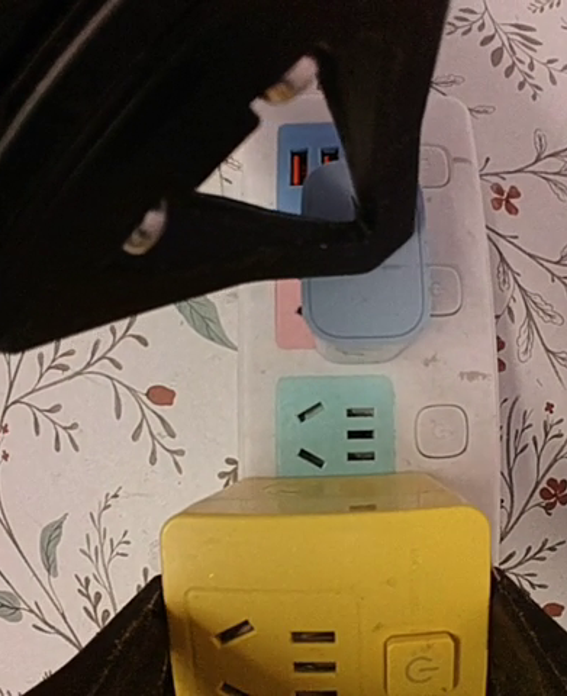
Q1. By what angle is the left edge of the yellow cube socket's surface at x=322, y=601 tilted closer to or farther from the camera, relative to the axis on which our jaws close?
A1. farther by 3°

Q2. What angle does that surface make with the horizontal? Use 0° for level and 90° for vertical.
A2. 2°

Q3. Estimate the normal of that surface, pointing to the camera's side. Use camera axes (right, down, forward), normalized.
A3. x=-0.14, y=-0.13, z=-0.98

